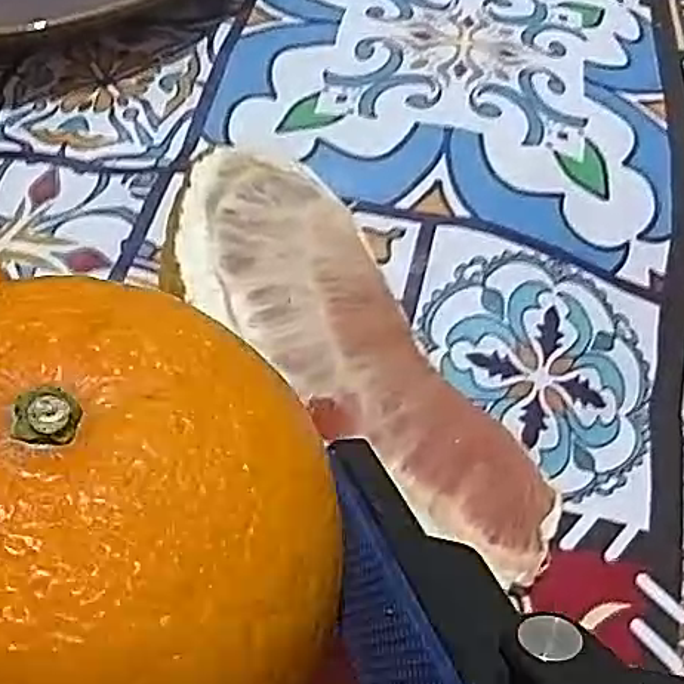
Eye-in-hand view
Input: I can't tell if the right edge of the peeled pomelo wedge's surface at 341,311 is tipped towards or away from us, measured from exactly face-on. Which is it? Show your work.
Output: Normal (right, down, forward): x=0.46, y=-0.65, z=-0.60
Result: away
